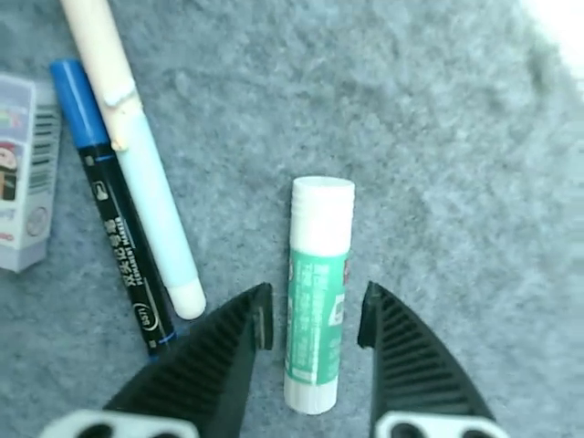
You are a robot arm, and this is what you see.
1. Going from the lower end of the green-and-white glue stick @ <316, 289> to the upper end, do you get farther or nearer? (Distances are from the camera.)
Nearer
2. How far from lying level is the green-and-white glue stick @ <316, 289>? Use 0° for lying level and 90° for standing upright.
1°
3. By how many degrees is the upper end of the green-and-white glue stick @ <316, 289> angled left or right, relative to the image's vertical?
Right by 3°
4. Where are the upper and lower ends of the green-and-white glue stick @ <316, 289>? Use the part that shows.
<322, 176> and <310, 414>
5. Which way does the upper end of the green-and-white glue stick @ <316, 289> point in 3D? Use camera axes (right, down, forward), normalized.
x=0.03, y=-0.96, z=-0.29
